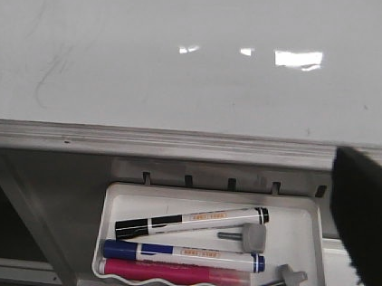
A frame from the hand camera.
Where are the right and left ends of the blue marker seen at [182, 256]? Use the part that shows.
[264, 264] and [103, 248]
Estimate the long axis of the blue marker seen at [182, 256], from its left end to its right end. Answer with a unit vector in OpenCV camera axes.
(1.00, 0.06, -0.04)
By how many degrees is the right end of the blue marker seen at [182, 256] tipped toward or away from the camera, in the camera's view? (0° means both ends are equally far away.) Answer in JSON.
{"direction": "toward", "degrees": 3}
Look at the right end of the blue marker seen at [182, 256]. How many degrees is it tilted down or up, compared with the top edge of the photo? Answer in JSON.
{"direction": "down", "degrees": 6}
